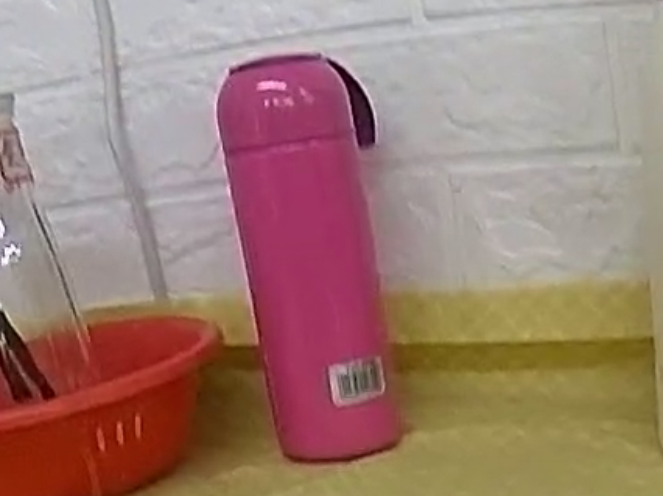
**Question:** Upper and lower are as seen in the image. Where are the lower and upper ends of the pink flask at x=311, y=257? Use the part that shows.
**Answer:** x=340, y=461 and x=280, y=55

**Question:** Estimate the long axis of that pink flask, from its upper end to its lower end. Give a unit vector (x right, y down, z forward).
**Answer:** [0.13, 0.99, 0.08]

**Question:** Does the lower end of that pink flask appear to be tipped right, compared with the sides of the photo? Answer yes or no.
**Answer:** Yes

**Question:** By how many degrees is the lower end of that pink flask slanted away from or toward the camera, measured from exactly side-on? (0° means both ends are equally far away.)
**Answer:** 5 degrees away

